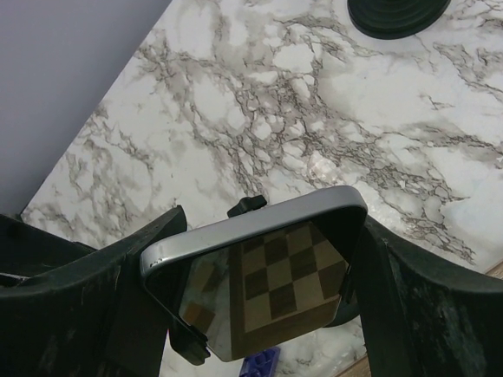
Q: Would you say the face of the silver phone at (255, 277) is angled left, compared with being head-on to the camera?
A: no
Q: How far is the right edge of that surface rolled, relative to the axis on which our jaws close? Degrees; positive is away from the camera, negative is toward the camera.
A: 17
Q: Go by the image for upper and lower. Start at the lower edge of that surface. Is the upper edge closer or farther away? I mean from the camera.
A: closer
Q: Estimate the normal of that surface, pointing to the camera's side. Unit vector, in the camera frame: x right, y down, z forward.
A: (0.25, 0.72, -0.64)
